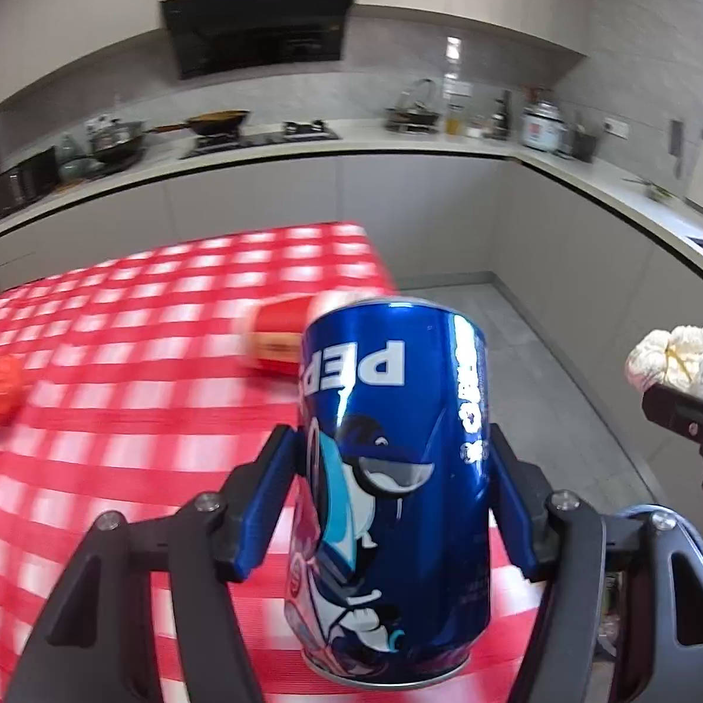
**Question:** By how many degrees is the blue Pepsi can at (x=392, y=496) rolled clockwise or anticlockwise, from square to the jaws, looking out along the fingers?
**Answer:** 3 deg anticlockwise

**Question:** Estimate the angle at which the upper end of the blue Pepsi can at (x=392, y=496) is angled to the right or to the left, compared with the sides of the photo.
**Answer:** 2 deg to the left

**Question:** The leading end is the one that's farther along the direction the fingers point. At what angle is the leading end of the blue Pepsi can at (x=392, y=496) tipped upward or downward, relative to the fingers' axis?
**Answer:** 50 deg upward

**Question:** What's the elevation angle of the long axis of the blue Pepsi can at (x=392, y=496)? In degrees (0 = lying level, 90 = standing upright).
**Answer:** 25 deg

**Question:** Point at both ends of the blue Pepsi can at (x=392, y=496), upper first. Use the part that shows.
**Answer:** (x=384, y=298) and (x=400, y=688)

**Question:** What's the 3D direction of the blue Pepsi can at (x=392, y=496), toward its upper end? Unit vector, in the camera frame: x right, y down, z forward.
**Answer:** x=0.00, y=-0.92, z=0.38

